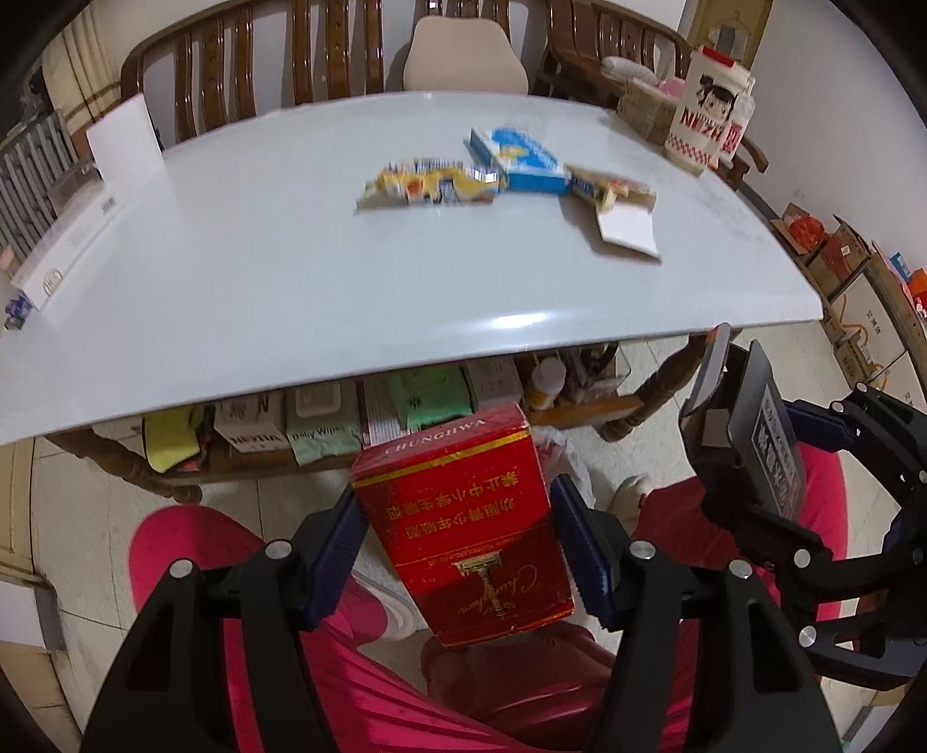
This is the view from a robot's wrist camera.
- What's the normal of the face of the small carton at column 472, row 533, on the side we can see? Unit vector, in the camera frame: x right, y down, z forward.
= [0.06, 0.17, -0.98]
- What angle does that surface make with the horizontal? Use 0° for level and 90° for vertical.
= 39 degrees
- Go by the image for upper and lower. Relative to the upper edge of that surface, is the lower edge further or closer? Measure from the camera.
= further
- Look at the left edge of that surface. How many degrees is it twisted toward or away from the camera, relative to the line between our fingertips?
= toward the camera by 2 degrees
